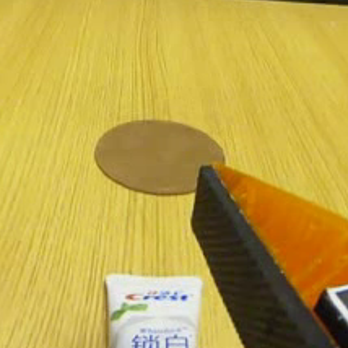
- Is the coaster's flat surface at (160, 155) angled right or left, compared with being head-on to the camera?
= right
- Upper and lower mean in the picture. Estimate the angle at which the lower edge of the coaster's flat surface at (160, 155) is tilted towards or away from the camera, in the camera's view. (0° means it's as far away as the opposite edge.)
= 51 degrees towards the camera
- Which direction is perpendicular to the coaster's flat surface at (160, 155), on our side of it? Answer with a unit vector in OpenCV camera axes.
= (0.16, -0.75, -0.65)
